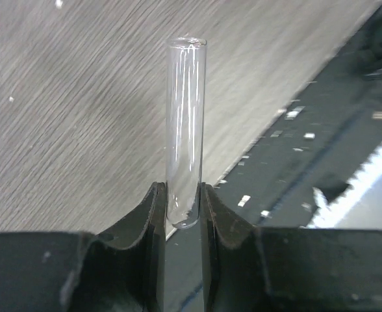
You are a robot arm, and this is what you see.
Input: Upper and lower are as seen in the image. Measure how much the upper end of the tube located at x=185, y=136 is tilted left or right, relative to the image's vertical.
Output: 1° right
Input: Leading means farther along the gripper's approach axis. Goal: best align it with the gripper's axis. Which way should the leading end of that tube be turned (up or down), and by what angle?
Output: Turn it 54° down
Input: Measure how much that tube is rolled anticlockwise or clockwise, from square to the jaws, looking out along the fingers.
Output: 1° clockwise
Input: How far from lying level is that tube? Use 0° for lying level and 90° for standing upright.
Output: 4°
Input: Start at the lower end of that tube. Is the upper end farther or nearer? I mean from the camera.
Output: Nearer
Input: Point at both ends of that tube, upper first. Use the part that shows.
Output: x=187, y=37 and x=184, y=229
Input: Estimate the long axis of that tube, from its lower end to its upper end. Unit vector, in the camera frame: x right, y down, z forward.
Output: x=0.02, y=-0.97, z=-0.24
